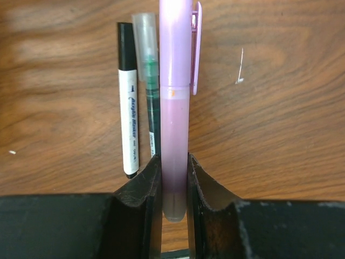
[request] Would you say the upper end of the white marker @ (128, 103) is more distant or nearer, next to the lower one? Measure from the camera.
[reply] nearer
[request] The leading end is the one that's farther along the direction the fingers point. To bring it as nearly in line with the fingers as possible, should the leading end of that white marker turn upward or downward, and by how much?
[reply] turn it downward by 63°
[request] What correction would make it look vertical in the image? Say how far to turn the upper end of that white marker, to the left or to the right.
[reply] turn it to the right by 2°
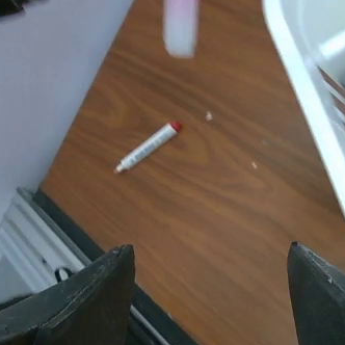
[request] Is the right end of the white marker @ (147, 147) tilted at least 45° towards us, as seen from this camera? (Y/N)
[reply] N
